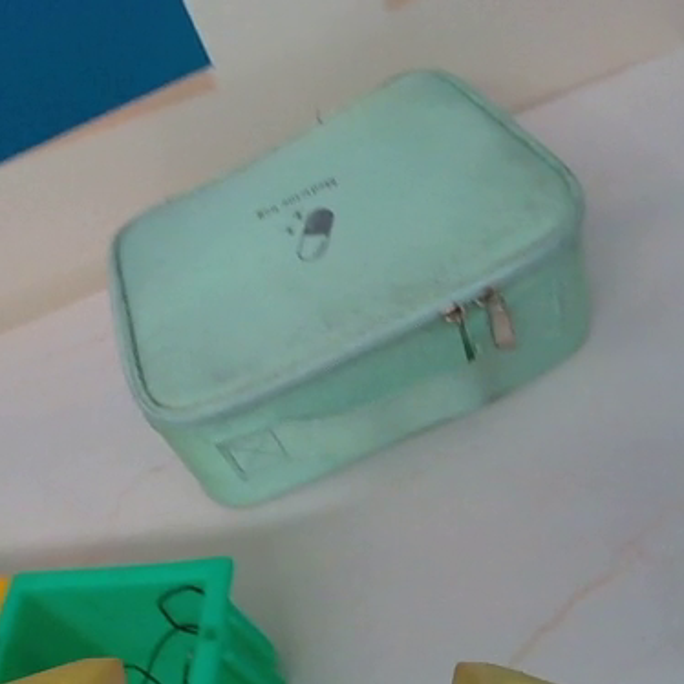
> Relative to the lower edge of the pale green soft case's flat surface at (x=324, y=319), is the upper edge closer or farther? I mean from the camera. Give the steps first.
Normal (right, down, forward): (-0.32, -0.66, -0.68)
Result: farther
